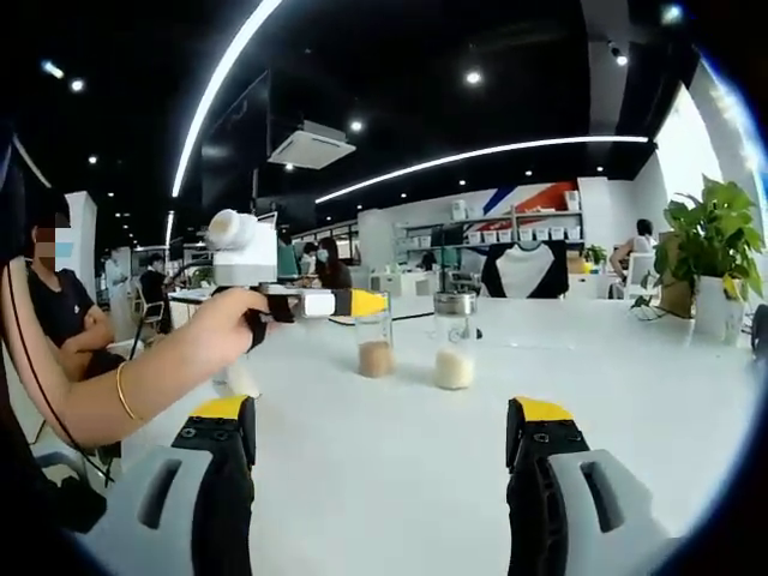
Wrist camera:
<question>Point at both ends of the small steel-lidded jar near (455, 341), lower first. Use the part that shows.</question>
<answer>(451, 389) and (458, 293)</answer>
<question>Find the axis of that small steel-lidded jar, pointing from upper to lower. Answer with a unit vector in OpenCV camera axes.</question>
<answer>[0.01, 0.99, 0.12]</answer>
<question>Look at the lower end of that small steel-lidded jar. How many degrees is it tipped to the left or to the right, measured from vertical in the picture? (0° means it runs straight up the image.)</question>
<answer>to the left by 4°</answer>
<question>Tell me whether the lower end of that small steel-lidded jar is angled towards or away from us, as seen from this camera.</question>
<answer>away from us</answer>
